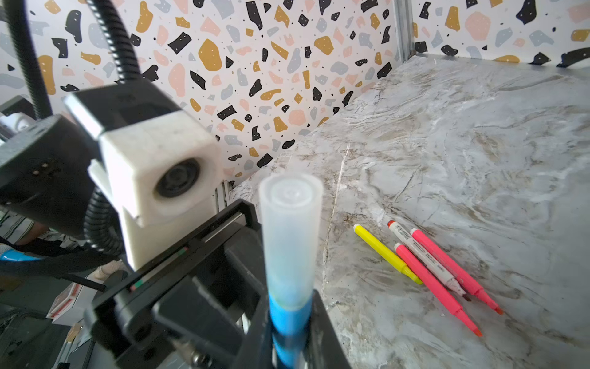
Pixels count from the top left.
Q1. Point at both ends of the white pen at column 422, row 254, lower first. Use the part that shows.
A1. column 463, row 295 and column 389, row 221

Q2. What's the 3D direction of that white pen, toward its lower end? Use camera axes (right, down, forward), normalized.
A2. x=0.36, y=0.54, z=-0.76

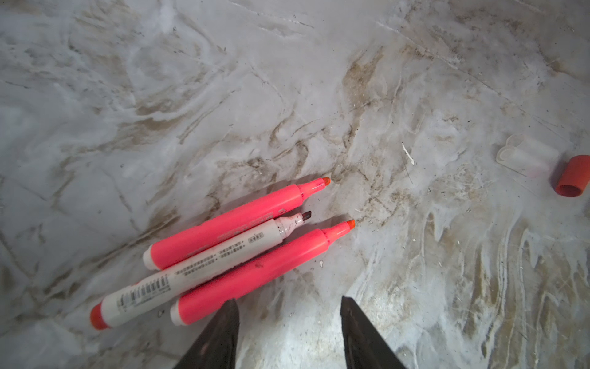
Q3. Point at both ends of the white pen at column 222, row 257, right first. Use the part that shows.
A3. column 311, row 214 and column 92, row 323

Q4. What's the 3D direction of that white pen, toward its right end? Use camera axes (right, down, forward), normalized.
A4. x=0.89, y=-0.37, z=0.28

